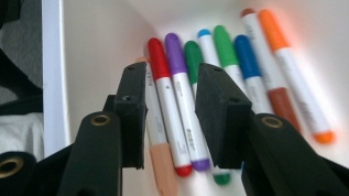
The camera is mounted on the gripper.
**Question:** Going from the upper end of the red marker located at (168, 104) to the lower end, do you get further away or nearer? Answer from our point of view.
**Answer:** nearer

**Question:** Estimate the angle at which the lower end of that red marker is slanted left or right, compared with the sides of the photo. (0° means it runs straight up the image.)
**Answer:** right by 13°

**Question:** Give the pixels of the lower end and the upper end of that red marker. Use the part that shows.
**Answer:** (185, 177) and (152, 38)

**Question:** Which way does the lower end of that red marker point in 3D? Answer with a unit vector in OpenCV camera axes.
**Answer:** (0.23, 0.95, -0.21)

